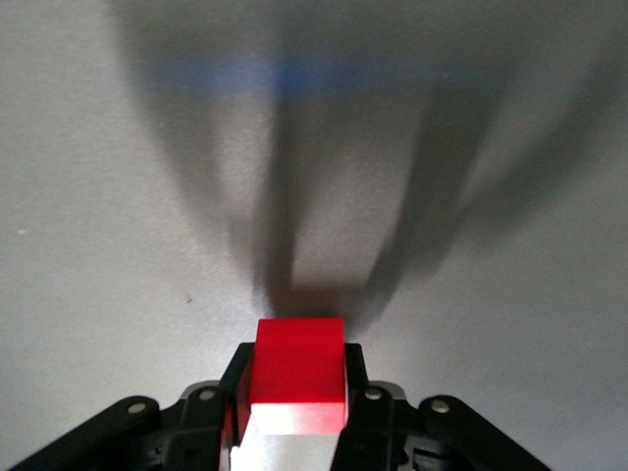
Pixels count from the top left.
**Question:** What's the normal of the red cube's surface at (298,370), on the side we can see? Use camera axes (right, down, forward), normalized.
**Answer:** [-0.02, -0.71, -0.71]

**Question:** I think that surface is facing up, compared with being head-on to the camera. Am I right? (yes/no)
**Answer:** Yes.

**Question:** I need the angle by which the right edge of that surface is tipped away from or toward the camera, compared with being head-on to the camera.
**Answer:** 3 degrees toward the camera.

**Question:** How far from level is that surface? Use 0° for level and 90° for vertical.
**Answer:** 85 degrees.

